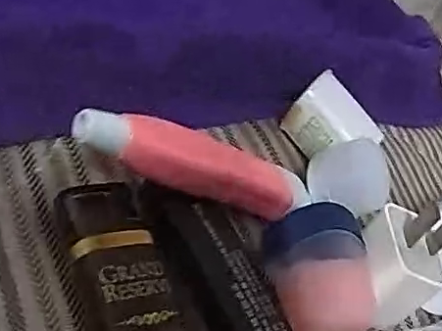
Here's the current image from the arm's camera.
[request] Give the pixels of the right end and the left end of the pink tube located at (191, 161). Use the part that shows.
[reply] (305, 203) and (73, 122)
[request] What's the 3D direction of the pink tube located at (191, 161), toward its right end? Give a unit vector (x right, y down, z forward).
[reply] [0.72, 0.23, 0.66]
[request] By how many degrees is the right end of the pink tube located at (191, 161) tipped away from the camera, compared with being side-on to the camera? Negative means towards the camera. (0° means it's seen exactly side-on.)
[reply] 40
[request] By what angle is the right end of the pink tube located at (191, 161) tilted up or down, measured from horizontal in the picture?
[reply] 19° down
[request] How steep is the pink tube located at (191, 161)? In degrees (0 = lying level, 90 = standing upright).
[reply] 12°
